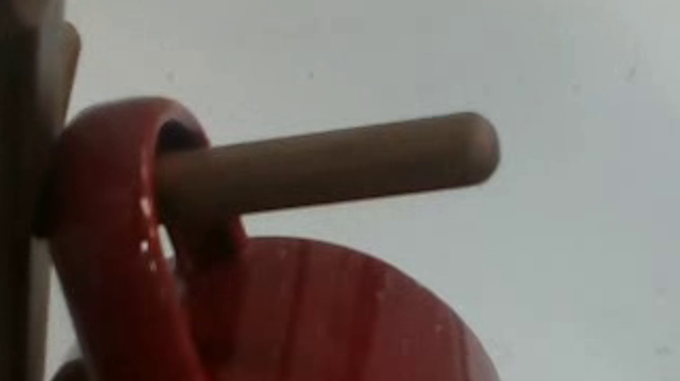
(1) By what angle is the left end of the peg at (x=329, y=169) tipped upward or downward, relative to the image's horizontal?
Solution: 8 degrees downward
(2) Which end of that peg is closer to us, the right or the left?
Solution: the right end
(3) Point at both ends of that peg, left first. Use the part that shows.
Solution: (x=157, y=192) and (x=499, y=147)
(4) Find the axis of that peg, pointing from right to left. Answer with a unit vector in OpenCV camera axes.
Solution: x=-0.95, y=0.12, z=0.28
